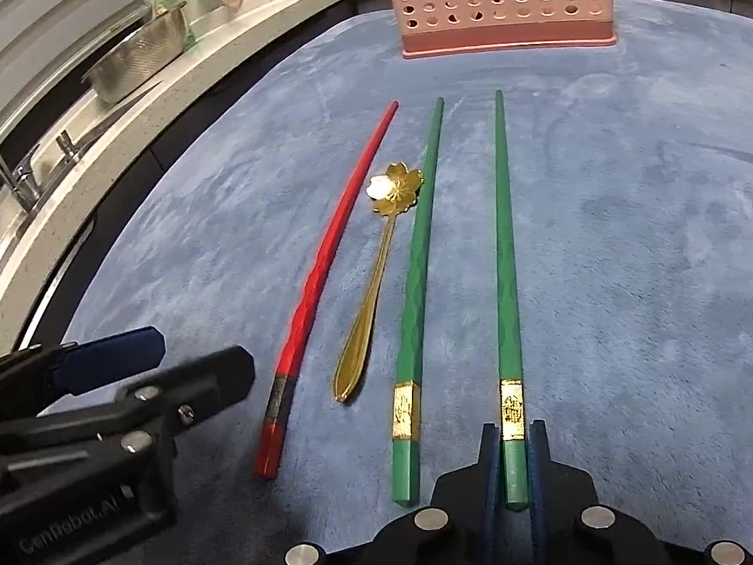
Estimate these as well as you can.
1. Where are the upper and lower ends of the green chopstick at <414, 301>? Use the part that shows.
<440, 97> and <405, 507>
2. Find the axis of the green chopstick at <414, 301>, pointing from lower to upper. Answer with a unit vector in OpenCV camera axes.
x=0.12, y=-0.77, z=0.62
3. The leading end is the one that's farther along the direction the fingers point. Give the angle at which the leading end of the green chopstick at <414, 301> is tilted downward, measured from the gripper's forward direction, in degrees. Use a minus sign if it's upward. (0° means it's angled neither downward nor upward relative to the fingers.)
-43
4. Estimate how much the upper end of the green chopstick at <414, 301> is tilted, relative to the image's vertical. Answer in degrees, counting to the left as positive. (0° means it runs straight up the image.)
-5
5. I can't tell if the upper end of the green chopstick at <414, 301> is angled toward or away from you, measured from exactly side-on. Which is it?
Away.
